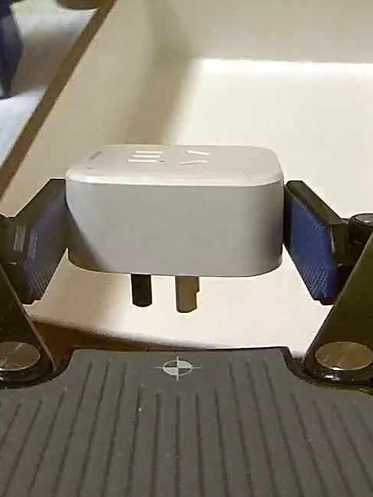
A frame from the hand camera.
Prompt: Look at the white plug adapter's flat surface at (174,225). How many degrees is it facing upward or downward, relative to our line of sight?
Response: 25 degrees down.

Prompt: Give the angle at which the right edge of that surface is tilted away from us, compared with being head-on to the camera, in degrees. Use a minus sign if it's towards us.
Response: -9

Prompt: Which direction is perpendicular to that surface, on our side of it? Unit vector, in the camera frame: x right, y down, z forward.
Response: [-0.12, 0.45, -0.88]

